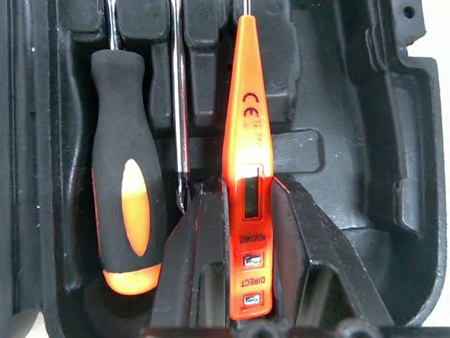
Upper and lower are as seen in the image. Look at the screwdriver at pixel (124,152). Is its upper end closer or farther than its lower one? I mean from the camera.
Farther
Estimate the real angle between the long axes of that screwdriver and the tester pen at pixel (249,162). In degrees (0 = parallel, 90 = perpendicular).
8 degrees
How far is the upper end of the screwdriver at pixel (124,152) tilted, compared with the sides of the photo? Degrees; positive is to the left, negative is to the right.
5
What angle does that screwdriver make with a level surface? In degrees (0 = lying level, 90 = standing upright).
3 degrees
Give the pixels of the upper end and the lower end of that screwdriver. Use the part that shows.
(113,0) and (136,294)
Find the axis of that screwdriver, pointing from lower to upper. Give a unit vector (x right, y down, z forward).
[-0.12, -0.98, 0.12]
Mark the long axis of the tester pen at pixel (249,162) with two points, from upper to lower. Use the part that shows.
(244,0) and (253,321)
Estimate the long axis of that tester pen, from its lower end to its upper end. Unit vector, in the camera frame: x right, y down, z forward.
[-0.03, -1.00, 0.04]
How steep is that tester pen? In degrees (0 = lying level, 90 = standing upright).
3 degrees
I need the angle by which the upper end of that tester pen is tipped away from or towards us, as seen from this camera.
4 degrees away from us
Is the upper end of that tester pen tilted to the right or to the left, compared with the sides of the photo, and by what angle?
2 degrees to the left
